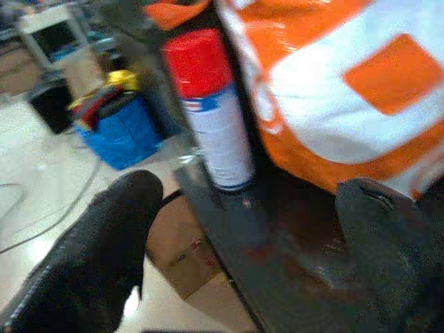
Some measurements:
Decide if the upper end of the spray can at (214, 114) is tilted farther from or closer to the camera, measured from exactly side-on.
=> closer
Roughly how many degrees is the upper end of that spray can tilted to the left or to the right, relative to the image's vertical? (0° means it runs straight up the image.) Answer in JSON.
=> {"direction": "left", "degrees": 17}
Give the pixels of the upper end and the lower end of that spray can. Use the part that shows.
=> (189, 32) and (237, 189)
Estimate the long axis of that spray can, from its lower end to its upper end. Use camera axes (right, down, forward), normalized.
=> [-0.23, -0.69, -0.68]
